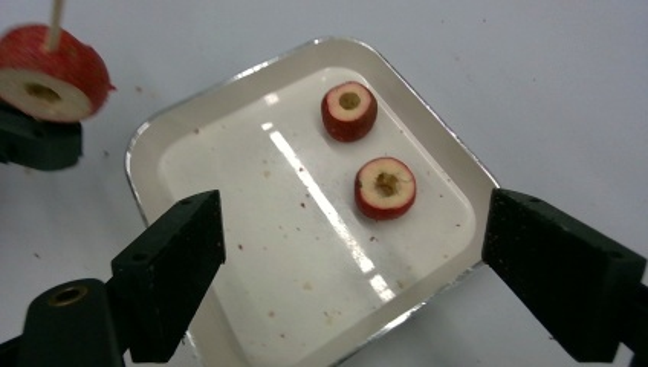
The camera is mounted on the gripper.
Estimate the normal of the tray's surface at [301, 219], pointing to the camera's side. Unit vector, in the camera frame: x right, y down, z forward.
x=-0.03, y=-0.42, z=-0.91
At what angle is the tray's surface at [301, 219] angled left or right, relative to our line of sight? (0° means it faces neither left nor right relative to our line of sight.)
6° left.
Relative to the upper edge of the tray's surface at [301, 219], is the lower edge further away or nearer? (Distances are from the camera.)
Nearer.
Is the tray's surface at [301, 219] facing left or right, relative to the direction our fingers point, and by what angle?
3° left.
